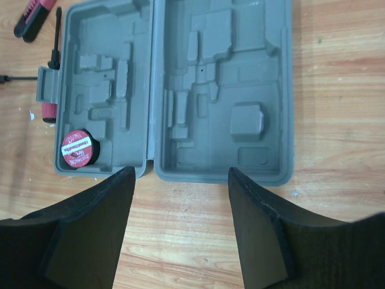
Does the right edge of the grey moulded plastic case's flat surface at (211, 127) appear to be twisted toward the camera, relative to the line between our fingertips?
yes

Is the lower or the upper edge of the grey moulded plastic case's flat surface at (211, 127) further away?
the upper edge

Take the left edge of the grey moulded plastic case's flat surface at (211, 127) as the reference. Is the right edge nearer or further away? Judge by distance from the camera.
nearer

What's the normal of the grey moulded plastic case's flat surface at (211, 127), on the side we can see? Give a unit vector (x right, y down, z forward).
x=-0.33, y=-0.08, z=-0.94

